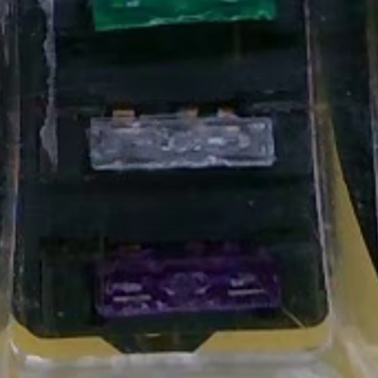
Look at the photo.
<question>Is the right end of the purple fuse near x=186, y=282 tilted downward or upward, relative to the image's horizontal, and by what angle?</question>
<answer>5° upward.</answer>
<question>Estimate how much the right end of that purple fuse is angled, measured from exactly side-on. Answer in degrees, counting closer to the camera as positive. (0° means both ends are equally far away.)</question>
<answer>-4</answer>
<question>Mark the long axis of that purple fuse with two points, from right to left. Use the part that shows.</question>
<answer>x=278, y=273 and x=96, y=290</answer>
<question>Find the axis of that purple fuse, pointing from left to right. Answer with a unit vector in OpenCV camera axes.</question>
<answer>(0.99, -0.10, 0.09)</answer>
